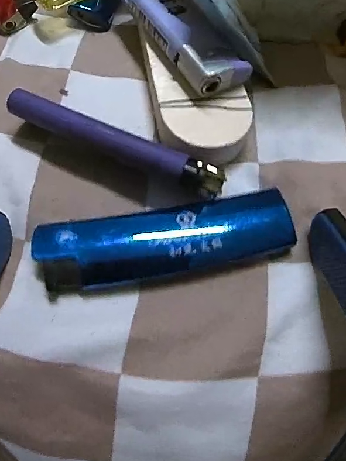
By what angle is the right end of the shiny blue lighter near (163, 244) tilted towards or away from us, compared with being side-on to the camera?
Away by 6°
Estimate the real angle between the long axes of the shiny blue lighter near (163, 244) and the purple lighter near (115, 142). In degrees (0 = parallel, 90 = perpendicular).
36°
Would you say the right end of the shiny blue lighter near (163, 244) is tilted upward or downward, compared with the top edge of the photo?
Up
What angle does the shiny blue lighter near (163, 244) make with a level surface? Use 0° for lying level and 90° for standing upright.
2°
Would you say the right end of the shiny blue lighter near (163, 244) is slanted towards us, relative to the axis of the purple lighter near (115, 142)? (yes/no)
No
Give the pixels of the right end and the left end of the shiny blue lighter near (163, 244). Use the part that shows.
(291, 212) and (32, 263)
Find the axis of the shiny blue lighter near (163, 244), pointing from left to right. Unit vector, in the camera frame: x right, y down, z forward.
(0.97, -0.20, 0.13)
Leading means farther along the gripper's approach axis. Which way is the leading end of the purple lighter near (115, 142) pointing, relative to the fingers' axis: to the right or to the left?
Left
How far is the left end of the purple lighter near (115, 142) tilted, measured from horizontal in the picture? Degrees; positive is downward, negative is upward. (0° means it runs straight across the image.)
-22
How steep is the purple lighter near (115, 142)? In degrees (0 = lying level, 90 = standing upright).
2°
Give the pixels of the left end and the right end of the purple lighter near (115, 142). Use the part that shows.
(8, 96) and (223, 185)
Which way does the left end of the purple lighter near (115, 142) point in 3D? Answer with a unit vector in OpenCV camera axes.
(-0.92, -0.39, 0.05)
